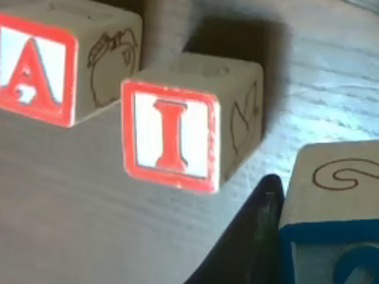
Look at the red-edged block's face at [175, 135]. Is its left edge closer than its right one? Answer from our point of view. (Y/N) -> N
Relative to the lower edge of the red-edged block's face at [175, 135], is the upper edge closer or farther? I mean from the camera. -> closer
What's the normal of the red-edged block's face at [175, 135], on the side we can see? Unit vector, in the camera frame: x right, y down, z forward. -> x=-0.48, y=0.39, z=-0.78
